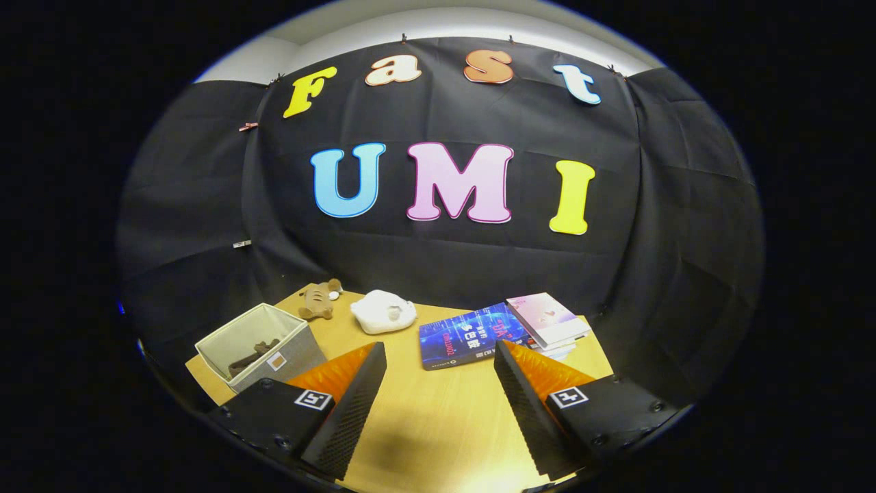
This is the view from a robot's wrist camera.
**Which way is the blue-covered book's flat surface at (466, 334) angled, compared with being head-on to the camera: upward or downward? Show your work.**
Normal (right, down, forward): x=-0.25, y=-0.92, z=-0.31
Result: up

